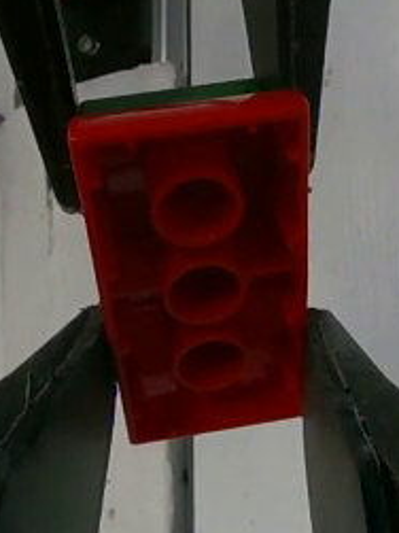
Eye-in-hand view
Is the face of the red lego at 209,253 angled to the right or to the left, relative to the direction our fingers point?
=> Right.
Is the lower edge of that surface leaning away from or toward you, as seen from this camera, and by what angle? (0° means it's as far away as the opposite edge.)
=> Away by 38°.
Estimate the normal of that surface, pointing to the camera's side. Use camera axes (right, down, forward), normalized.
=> [0.09, 0.62, -0.78]
